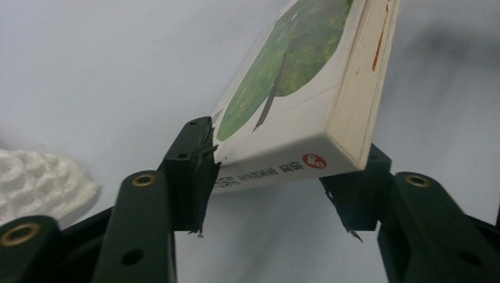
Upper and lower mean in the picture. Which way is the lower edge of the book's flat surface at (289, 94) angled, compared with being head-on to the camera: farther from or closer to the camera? closer to the camera
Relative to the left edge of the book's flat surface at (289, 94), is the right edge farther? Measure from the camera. no
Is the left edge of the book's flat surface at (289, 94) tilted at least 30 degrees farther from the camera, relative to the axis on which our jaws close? yes
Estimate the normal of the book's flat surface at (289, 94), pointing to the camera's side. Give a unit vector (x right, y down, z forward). (-0.73, -0.57, -0.39)
